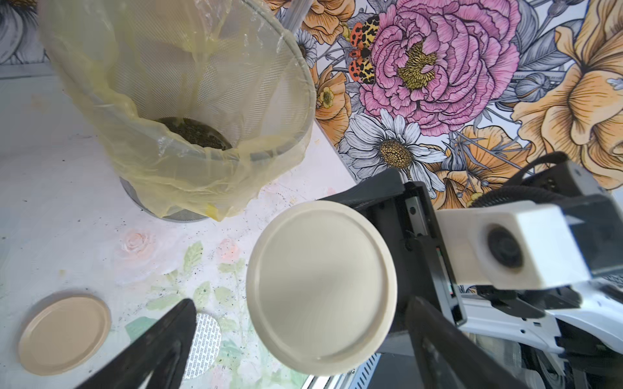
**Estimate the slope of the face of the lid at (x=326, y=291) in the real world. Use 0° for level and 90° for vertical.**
34°

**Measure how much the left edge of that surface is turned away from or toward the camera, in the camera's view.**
4° toward

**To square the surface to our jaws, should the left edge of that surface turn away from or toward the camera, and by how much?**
turn it 1° toward the camera

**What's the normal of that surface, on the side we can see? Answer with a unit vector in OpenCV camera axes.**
x=0.01, y=-0.25, z=-0.97

